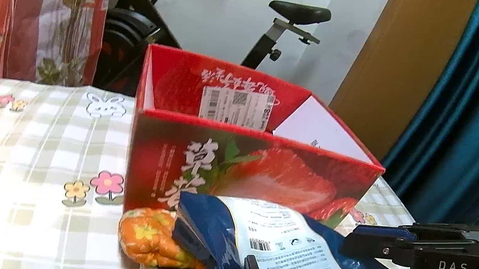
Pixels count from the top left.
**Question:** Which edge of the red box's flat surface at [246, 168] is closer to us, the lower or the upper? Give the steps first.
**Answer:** Normal (right, down, forward): [0.24, 0.53, -0.81]
Result: the upper edge

